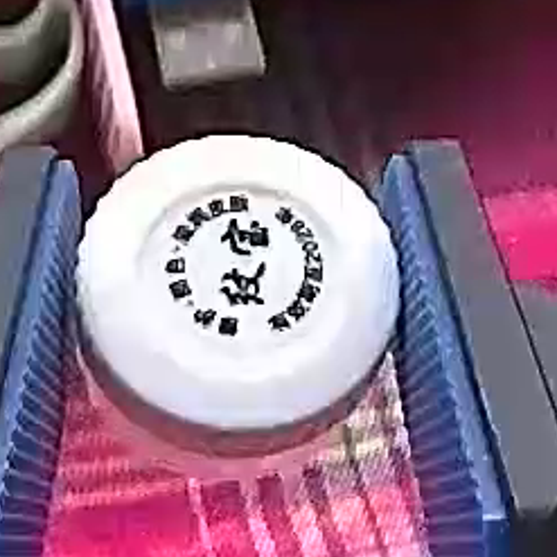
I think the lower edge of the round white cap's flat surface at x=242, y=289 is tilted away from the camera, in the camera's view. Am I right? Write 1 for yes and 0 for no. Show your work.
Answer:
Normal (right, down, forward): x=0.04, y=-0.37, z=-0.93
Result: 0
